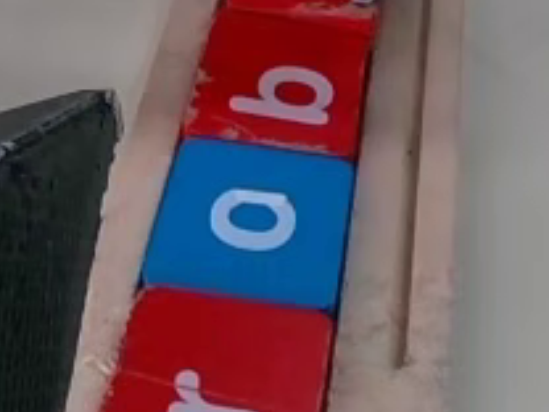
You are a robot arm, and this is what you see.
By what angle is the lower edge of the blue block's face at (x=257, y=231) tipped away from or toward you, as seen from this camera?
Toward by 35°.
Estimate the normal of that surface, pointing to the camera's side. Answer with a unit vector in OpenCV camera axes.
x=0.06, y=-0.60, z=-0.80
